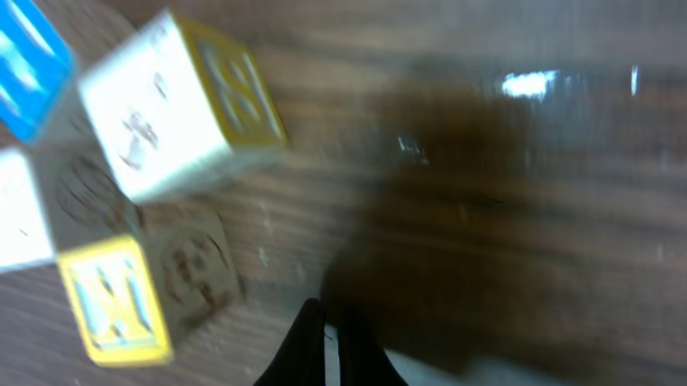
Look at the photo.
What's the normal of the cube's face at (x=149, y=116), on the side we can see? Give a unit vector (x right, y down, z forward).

(-0.28, 0.14, -0.95)

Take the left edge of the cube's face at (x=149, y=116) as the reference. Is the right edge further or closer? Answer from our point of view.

closer

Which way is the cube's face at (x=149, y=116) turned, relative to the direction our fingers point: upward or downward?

upward

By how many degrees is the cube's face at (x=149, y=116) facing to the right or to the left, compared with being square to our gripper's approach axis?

17 deg to the left

